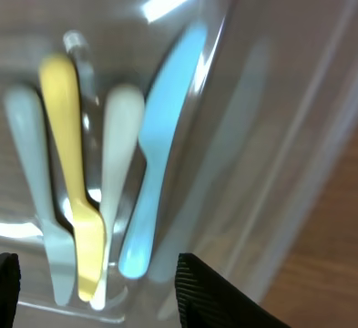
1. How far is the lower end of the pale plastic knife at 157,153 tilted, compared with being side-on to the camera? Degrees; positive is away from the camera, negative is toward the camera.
18
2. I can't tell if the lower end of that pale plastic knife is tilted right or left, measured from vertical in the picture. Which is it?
left
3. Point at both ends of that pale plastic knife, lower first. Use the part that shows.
130,278 and 184,21
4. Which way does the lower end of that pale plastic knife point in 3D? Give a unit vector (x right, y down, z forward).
[-0.22, 0.93, 0.28]
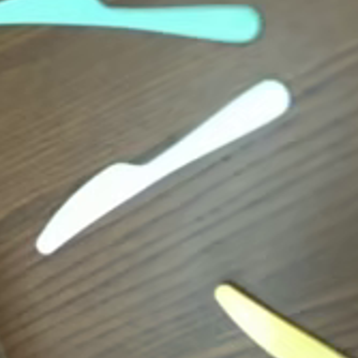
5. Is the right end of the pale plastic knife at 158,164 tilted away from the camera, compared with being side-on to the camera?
no
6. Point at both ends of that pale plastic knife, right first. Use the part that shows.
287,90 and 30,237
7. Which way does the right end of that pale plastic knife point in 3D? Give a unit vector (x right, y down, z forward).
[0.86, -0.48, -0.19]
